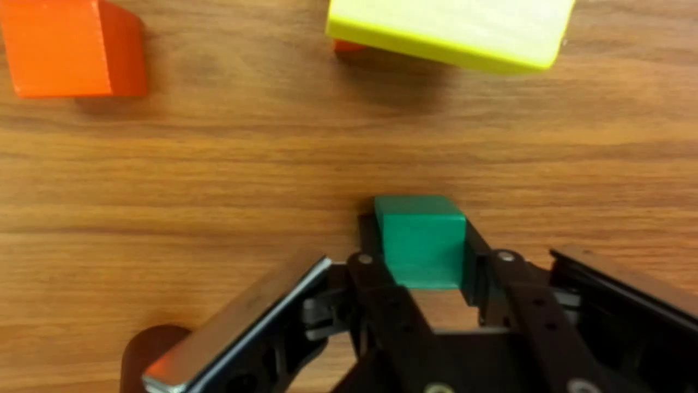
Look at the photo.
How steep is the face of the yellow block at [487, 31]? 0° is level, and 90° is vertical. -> 1°.
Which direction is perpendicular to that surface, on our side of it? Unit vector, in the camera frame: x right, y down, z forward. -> [0.03, 0.25, -0.97]
